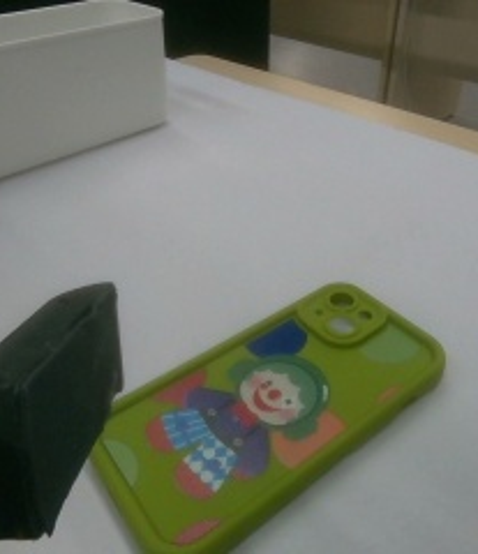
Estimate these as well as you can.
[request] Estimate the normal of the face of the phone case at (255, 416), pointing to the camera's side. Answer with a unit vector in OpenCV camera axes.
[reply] x=-0.05, y=-0.77, z=-0.64
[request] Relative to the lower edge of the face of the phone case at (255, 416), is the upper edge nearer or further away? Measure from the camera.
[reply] further away
